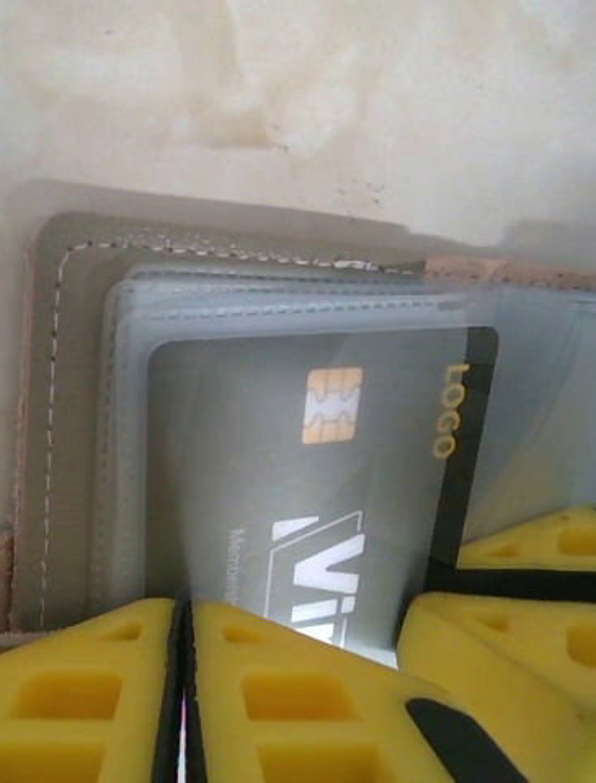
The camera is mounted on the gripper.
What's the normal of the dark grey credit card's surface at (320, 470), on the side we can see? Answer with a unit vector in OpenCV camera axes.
[0.50, 0.27, -0.82]
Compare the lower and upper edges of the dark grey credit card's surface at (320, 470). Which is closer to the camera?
the upper edge
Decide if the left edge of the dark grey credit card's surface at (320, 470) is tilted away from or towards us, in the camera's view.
towards us
